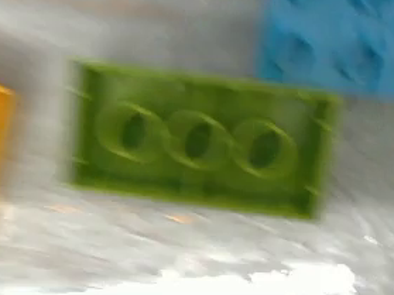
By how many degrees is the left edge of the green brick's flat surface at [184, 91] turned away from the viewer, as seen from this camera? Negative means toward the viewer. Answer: 6
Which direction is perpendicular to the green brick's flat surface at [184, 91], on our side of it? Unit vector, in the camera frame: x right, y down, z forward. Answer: [-0.08, 0.18, -0.98]
